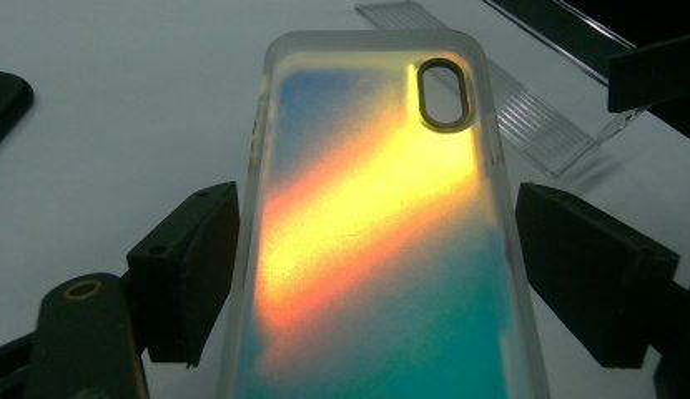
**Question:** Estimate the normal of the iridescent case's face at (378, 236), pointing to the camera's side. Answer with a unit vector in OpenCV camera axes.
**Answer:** x=-0.06, y=-0.37, z=-0.93

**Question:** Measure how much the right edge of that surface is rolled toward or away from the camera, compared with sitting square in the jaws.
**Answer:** toward the camera by 4°

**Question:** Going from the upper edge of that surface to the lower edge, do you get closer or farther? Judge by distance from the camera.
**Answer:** closer

